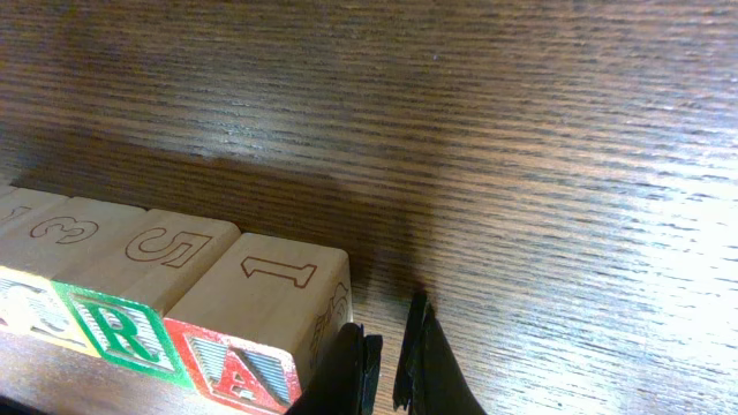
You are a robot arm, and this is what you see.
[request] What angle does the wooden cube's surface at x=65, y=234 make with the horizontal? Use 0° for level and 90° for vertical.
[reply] 89°
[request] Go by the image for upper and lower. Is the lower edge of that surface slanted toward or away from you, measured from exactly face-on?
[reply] Toward
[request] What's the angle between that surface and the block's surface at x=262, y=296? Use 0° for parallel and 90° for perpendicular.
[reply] 4°
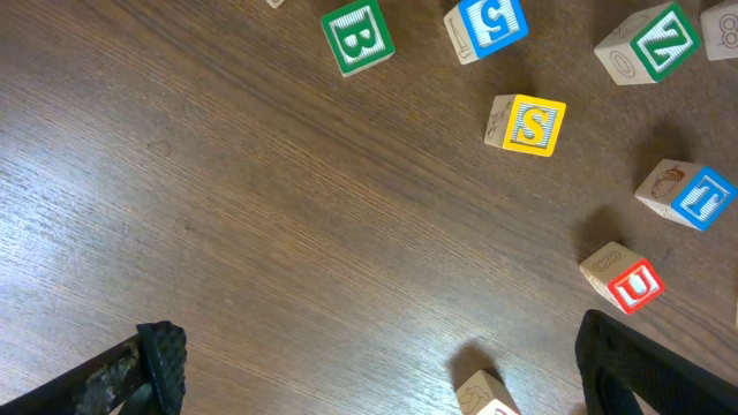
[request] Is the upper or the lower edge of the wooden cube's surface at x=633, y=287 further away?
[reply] Lower
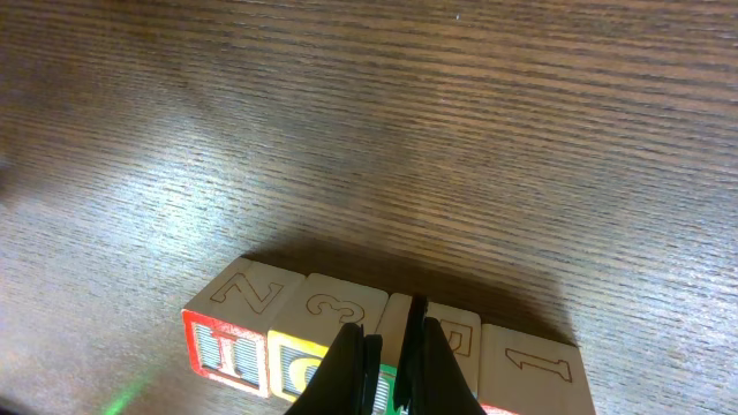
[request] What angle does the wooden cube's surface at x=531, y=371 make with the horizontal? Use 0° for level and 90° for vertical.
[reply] 88°
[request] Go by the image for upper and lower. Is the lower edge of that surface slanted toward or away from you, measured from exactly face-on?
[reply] Toward
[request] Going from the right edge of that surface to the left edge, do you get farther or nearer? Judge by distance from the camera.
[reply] Nearer
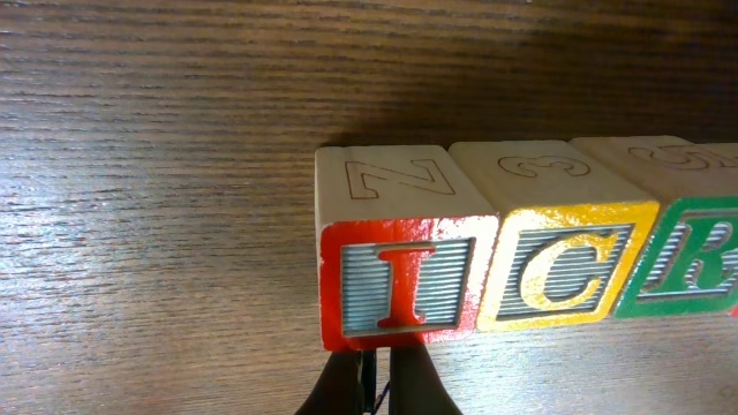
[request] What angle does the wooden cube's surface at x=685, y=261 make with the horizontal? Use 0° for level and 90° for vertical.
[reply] 1°
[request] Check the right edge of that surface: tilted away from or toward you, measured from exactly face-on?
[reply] Away
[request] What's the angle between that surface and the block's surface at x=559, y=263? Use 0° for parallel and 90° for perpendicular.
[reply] 2°
